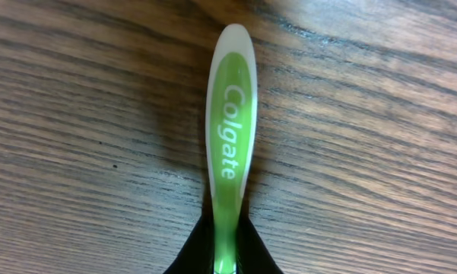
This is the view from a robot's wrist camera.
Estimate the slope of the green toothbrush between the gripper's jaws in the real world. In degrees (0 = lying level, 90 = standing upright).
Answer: 7 deg
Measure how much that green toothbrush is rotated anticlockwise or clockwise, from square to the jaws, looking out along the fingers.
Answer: 2 deg clockwise
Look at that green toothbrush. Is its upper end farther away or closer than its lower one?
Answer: Closer
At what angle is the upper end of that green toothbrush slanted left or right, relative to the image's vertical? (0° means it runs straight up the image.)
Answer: 3 deg right
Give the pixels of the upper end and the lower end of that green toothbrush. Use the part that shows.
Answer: (237,24) and (222,273)
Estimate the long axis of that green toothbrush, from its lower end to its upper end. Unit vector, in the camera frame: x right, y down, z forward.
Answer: x=0.05, y=-0.92, z=-0.39
